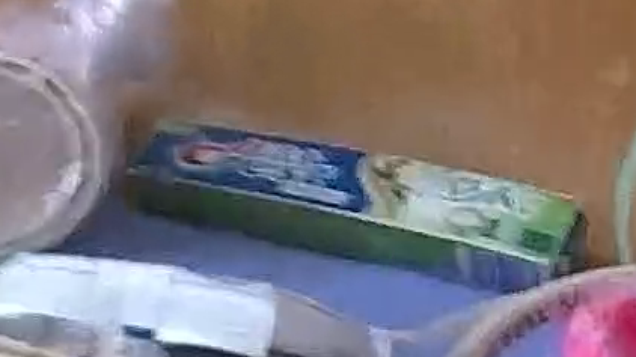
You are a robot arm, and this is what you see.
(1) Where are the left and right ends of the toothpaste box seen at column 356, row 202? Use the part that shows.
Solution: column 129, row 152 and column 580, row 264
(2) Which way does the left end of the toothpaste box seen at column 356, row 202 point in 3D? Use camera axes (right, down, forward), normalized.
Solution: (-0.88, -0.19, 0.43)
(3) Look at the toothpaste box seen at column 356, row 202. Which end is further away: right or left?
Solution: left
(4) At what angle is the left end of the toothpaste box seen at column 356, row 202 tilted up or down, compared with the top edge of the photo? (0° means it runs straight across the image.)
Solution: 14 deg up
